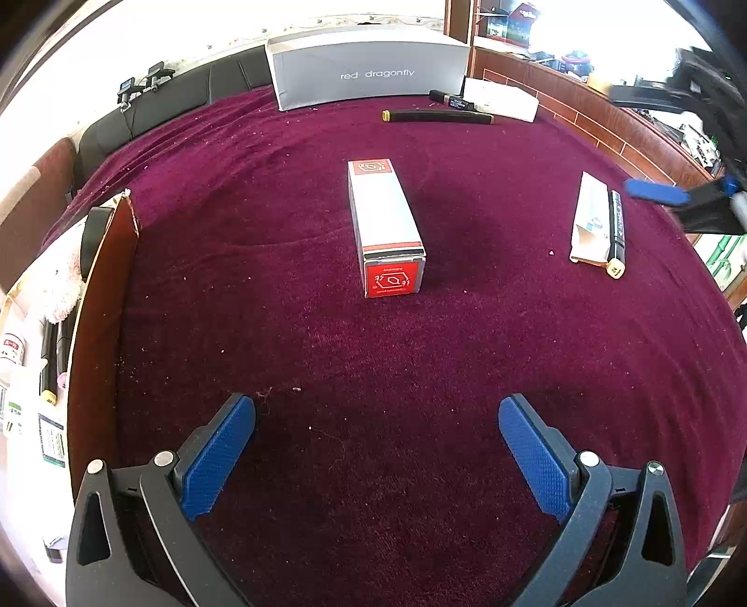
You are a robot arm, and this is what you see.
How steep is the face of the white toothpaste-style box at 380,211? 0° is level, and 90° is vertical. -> 1 degree
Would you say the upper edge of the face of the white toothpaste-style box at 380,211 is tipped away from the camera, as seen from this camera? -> yes
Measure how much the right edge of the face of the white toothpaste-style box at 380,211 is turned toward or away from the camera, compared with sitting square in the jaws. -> 2 degrees toward
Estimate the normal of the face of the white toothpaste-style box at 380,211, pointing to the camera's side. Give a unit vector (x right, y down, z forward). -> [-0.02, -0.57, -0.82]
